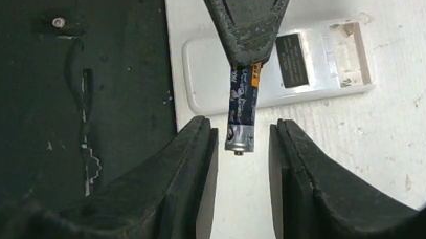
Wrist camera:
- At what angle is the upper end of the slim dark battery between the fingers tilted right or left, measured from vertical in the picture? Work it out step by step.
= Ends: upper 245,62; lower 239,154
Result: right by 3 degrees
